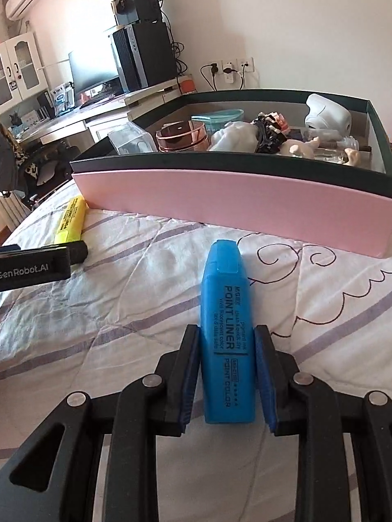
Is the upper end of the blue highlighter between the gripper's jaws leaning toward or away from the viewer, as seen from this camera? away
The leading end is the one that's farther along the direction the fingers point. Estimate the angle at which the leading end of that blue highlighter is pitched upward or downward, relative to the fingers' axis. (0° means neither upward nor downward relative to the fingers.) 40° up
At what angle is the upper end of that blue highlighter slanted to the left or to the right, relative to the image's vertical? 3° left
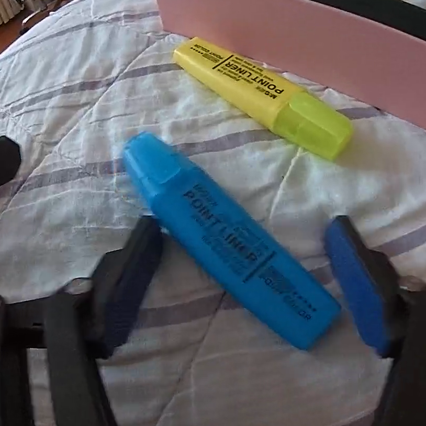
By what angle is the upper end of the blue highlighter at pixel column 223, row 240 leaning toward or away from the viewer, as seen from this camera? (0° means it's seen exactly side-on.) 15° away
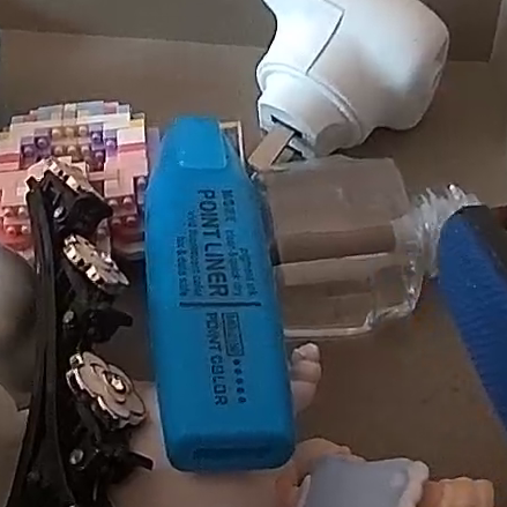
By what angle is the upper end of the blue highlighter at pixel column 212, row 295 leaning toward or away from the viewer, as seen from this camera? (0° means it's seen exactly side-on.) 50° away
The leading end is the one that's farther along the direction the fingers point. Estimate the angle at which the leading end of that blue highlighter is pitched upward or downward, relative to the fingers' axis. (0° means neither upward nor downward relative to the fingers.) 8° up
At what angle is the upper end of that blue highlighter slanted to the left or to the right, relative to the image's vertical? 6° left
